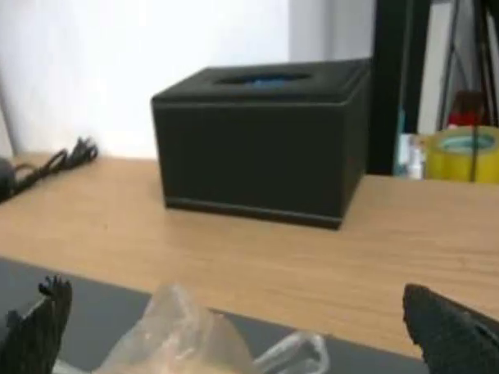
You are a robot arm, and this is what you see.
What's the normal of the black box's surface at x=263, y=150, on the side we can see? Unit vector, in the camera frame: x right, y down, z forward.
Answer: x=-0.37, y=0.24, z=-0.90
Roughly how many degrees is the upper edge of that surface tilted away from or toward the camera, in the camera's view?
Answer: 11° toward
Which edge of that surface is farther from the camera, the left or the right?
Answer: Left
